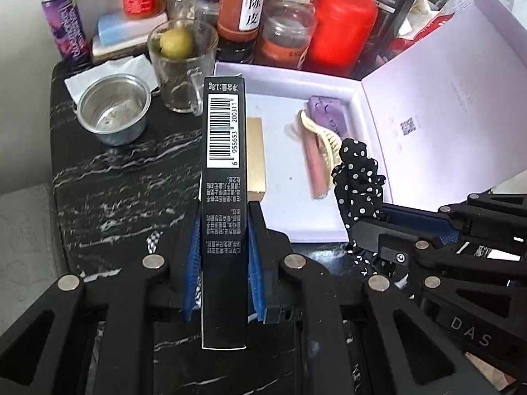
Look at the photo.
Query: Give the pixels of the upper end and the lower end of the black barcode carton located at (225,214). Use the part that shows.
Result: (224,76) and (224,349)
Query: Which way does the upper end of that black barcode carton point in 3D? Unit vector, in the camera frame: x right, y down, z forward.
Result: x=-0.02, y=-1.00, z=-0.01
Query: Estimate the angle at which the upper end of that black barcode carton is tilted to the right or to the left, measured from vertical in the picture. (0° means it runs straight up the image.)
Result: 0 degrees.
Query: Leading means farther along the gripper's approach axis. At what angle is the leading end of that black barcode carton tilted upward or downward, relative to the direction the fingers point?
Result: Upward by 63 degrees.
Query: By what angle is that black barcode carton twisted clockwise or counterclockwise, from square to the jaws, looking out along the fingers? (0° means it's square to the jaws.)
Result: 0 degrees.
